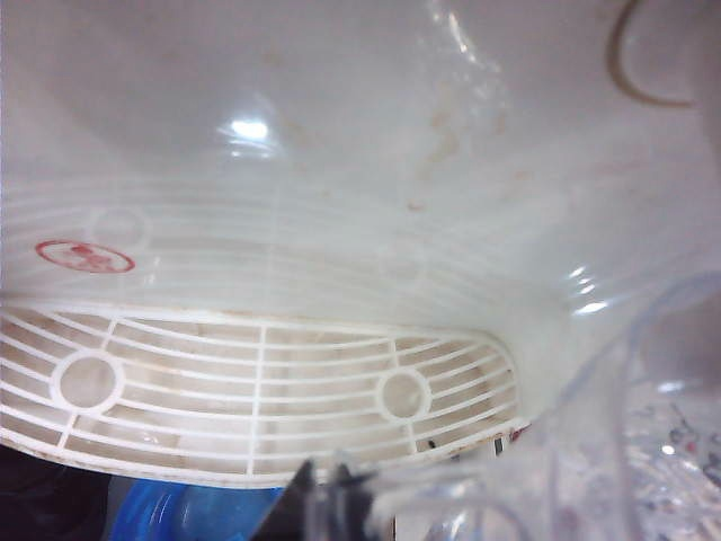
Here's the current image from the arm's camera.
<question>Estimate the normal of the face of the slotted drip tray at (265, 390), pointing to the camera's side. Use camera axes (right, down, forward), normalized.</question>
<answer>[0.21, -0.26, -0.94]</answer>
